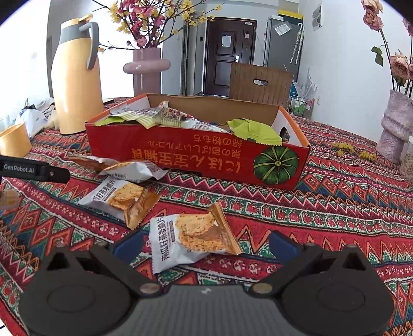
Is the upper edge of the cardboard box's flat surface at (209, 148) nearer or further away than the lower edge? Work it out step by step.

Normal (right, down, forward): x=-0.18, y=0.56, z=-0.81
Result: Nearer.

